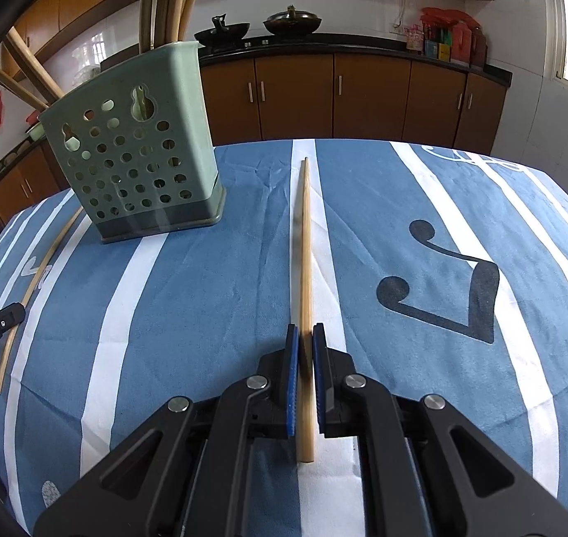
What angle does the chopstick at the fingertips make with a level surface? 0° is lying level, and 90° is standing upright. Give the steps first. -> Ends: lower column 305, row 462; upper column 306, row 158
Axis, upper to lower (right, down, forward): x=-0.06, y=0.76, z=-0.64
Up: x=-0.09, y=-0.65, z=-0.75
Result: 0 degrees
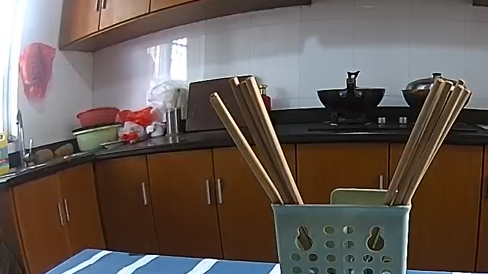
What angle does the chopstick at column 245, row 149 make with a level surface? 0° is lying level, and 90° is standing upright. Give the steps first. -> Ends: upper column 212, row 93; lower column 279, row 204
Axis, lower to upper (right, down, forward): x=-0.52, y=-0.83, z=-0.18
Up: x=-0.05, y=-1.00, z=-0.05
Result: 60 degrees
